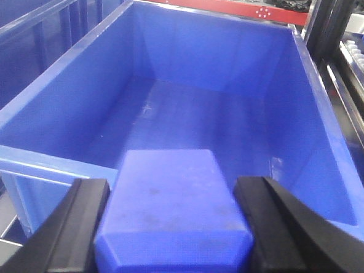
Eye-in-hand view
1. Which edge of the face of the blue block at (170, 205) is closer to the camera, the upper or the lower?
lower
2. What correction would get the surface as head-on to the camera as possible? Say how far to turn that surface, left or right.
turn it left by 3°
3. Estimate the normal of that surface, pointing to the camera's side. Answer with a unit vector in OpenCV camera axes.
(0.05, -0.90, -0.44)
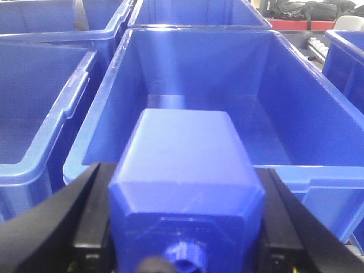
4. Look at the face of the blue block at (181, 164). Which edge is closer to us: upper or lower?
lower
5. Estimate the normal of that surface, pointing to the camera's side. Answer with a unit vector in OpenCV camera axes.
(0.01, -0.86, -0.52)
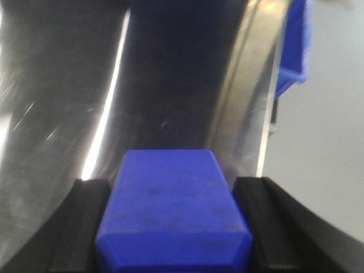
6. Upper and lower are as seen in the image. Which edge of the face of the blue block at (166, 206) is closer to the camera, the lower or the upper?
lower
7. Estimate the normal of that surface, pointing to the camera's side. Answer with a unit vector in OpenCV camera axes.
(0.00, -0.94, -0.35)
